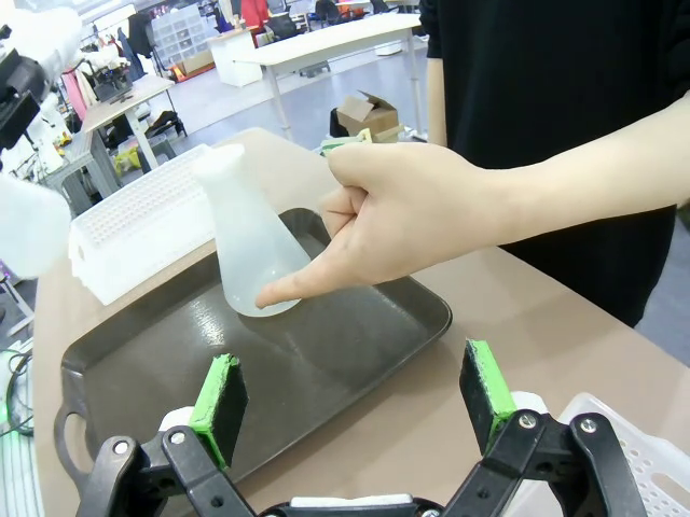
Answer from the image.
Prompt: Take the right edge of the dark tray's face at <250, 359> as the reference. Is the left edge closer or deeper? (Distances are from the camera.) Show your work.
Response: Normal (right, down, forward): x=-0.20, y=-0.73, z=-0.65
Result: Deeper

